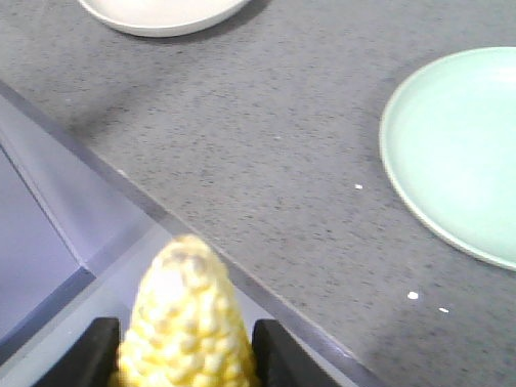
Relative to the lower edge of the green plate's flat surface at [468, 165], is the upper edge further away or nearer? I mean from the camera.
further away
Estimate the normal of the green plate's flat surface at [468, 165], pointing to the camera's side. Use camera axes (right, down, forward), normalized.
(0.06, -0.55, -0.84)
